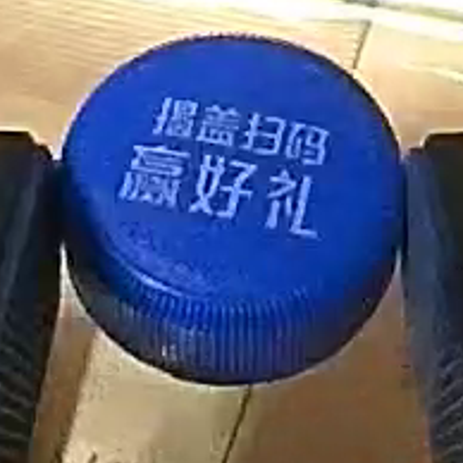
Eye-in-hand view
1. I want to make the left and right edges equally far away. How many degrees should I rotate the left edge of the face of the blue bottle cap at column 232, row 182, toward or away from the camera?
turn it 1° away from the camera
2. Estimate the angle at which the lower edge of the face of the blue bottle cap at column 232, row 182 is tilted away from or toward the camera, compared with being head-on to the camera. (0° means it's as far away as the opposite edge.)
32° toward the camera
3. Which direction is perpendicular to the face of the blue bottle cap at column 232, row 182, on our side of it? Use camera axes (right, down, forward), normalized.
[0.01, -0.51, -0.86]
